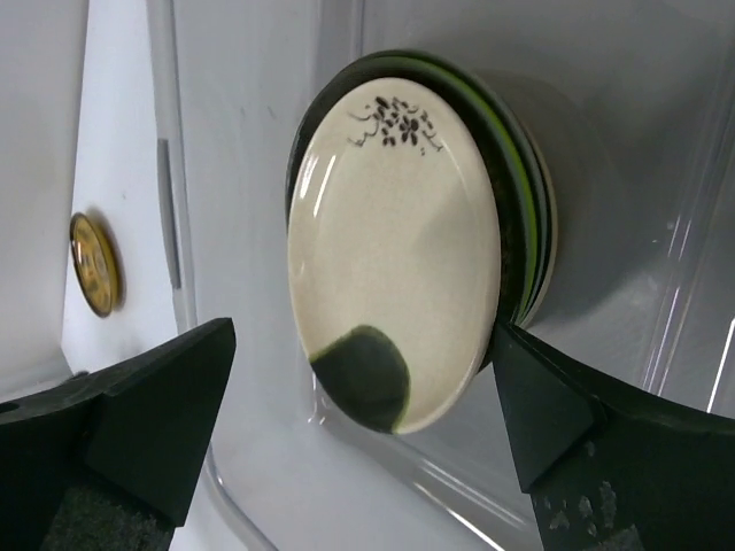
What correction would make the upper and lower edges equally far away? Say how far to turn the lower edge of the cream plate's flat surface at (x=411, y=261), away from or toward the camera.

turn it toward the camera by 10°

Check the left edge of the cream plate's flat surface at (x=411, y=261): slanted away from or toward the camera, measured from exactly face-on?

away from the camera

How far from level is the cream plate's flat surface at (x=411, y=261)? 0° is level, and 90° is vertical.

3°

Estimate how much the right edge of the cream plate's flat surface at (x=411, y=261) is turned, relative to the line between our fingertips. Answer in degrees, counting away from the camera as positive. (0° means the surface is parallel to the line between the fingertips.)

-42

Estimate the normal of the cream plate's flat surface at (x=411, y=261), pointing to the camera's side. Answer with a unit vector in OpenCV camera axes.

x=-0.69, y=0.16, z=-0.70

